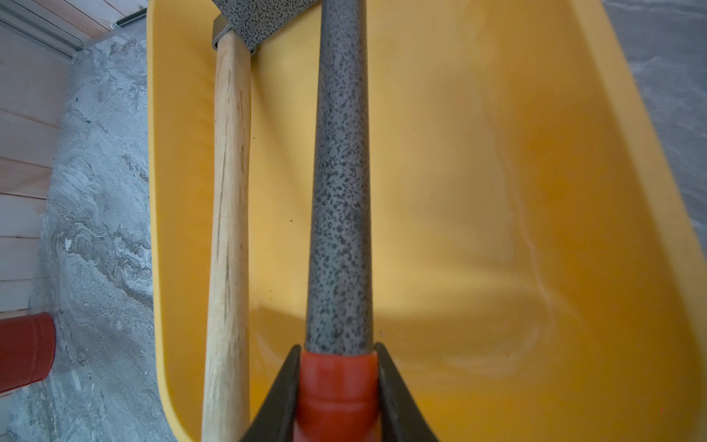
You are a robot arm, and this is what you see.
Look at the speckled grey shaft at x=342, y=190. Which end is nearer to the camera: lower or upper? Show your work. Ends: lower x=341, y=355; upper x=342, y=0
Axis, upper to lower (right, down, forward): (0.01, 0.94, -0.35)
Result: Lower
